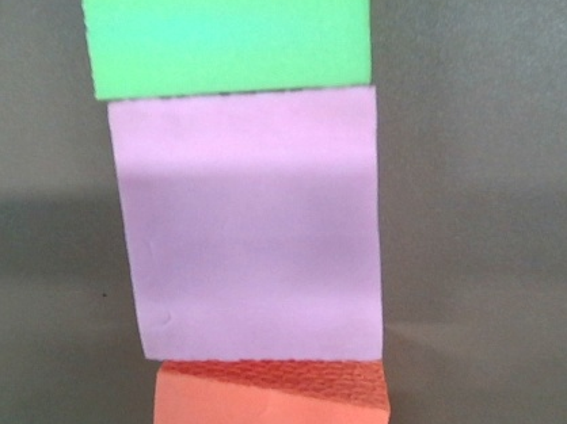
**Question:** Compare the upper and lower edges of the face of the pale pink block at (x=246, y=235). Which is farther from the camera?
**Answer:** The lower edge

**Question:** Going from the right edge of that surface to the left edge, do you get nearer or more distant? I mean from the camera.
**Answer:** More distant

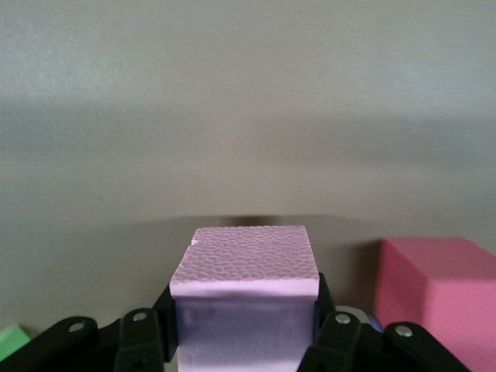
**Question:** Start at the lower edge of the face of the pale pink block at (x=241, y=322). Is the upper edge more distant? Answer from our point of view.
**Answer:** Nope

